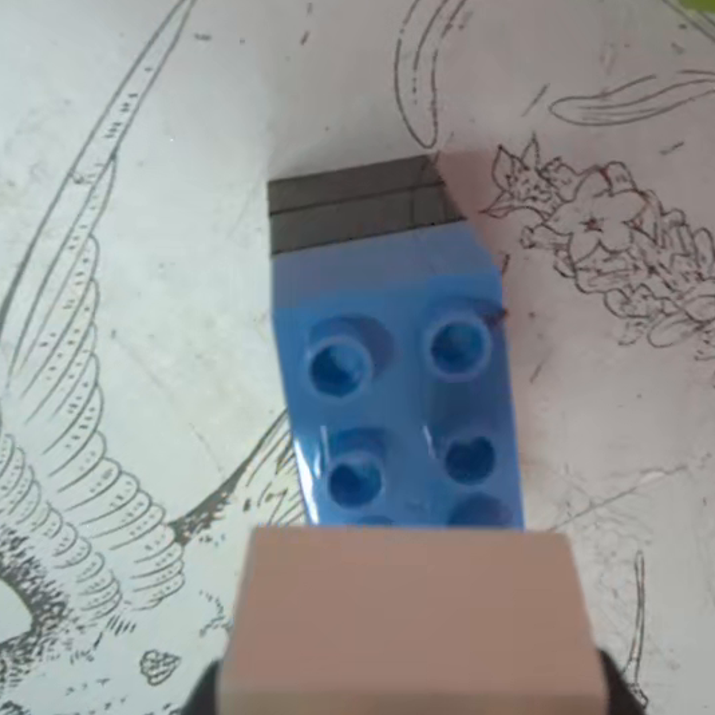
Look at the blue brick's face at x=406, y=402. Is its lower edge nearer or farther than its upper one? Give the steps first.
Normal (right, down, forward): (0.07, 0.38, -0.92)
Result: farther
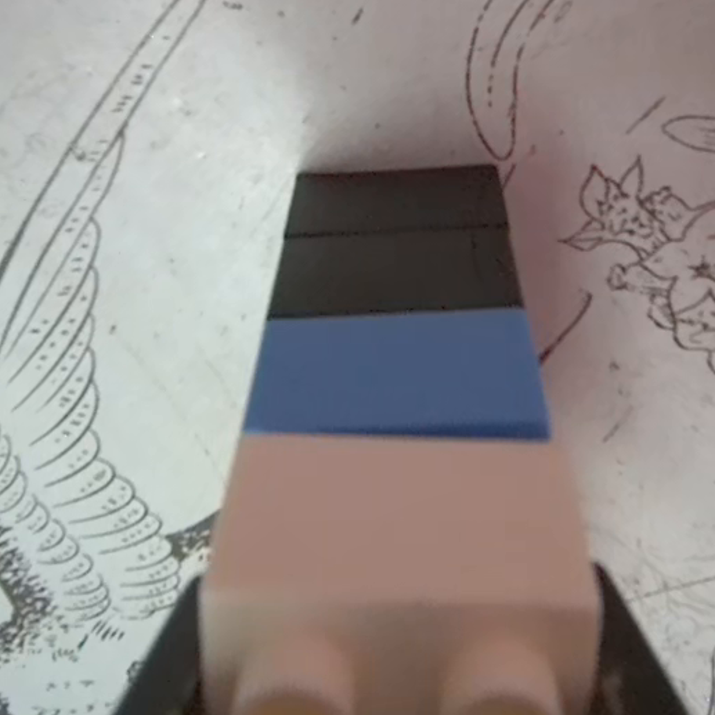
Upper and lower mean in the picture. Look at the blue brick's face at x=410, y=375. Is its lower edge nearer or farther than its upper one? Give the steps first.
Normal (right, down, forward): (0.00, -0.84, -0.54)
Result: nearer
